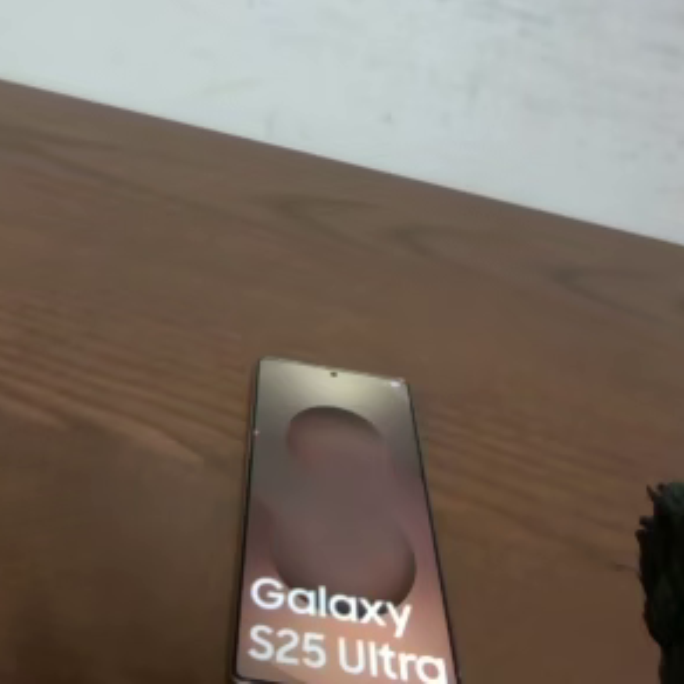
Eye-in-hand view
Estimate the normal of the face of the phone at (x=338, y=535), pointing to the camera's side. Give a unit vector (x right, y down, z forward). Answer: [0.24, -0.77, -0.59]
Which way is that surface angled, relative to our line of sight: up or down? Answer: Up.
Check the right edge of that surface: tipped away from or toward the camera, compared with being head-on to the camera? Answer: Away.
